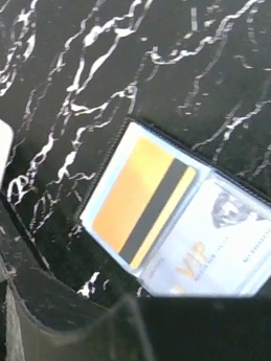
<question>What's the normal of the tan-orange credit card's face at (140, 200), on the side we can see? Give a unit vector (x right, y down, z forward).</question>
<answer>x=-0.62, y=-0.10, z=-0.78</answer>
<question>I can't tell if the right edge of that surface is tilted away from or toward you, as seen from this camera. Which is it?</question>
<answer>toward</answer>
